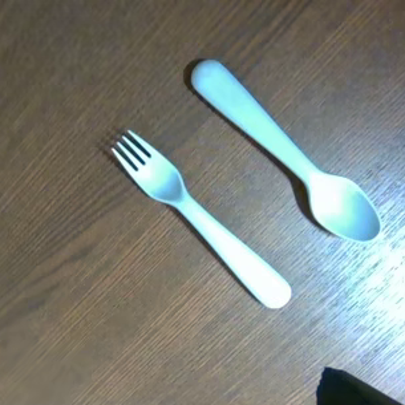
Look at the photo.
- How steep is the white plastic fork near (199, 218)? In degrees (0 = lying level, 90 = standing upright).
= 0°
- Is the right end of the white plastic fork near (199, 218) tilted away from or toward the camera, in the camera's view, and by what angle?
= away by 12°
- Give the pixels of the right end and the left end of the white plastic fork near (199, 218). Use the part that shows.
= (286, 303) and (118, 140)
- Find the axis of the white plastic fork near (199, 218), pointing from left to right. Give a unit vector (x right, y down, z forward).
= [0.69, 0.70, 0.17]
